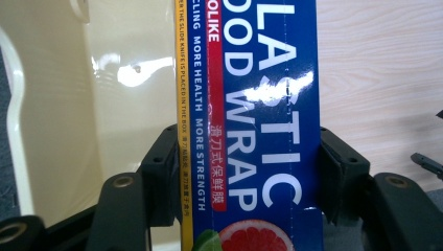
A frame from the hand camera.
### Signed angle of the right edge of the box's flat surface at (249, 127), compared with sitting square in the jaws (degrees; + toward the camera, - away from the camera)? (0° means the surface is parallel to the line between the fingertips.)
-4

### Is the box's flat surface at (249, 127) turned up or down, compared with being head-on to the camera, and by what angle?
up by 2 degrees

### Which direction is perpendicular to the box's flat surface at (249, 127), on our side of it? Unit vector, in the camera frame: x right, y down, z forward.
(0.06, -0.03, -1.00)

